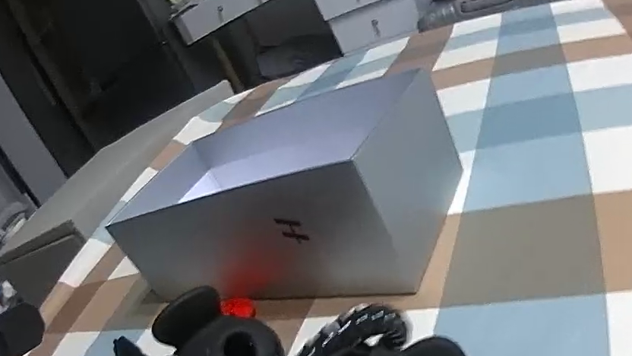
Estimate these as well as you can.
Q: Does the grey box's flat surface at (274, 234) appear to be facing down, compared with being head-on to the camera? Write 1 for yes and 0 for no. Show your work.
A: Normal (right, down, forward): (-0.43, 0.55, -0.72)
Result: 1
